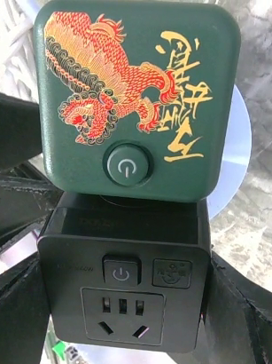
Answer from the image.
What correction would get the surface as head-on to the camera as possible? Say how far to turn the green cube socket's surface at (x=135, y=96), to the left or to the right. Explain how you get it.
Normal (right, down, forward): [-0.16, 0.37, -0.92]
Result: turn it 9° right
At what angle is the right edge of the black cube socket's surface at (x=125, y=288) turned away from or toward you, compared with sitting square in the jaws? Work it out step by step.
Normal (right, down, forward): [-0.10, 0.41, -0.91]
Line between the fingertips: [1.00, 0.00, -0.02]
Result: 5° toward
